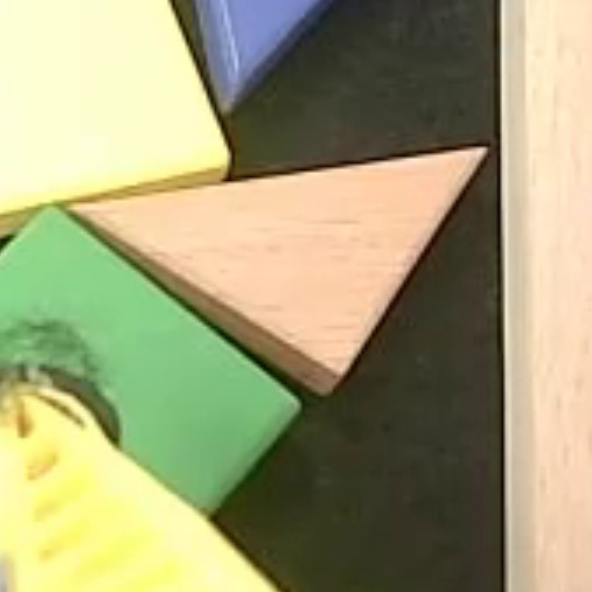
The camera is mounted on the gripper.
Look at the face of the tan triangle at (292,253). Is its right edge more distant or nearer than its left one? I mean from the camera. More distant.
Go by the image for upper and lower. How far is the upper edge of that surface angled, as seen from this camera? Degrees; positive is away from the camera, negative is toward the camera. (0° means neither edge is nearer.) 26
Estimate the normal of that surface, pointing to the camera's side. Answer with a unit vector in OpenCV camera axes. (0.33, -0.39, -0.86)
